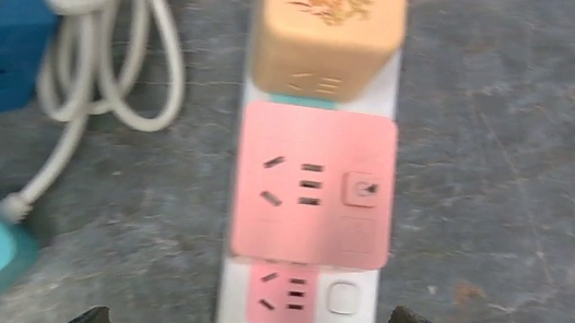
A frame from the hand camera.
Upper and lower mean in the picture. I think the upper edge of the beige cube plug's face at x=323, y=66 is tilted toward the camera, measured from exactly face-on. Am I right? Yep
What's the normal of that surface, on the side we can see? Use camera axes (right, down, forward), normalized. (-0.09, 0.95, -0.29)
